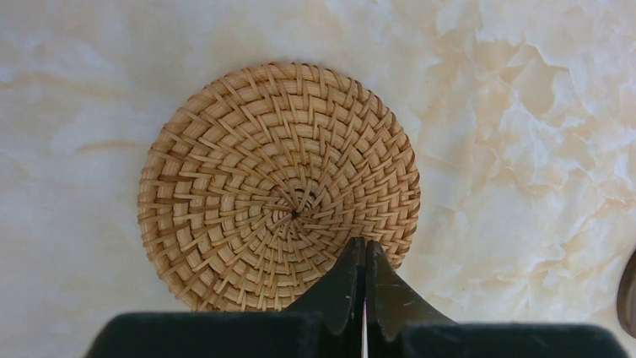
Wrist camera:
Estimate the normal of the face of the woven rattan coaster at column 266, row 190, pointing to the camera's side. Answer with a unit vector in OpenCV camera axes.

x=0.31, y=0.16, z=-0.94

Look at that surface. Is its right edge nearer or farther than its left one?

Farther

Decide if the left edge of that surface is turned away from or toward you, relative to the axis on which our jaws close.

Toward

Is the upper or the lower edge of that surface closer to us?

Upper

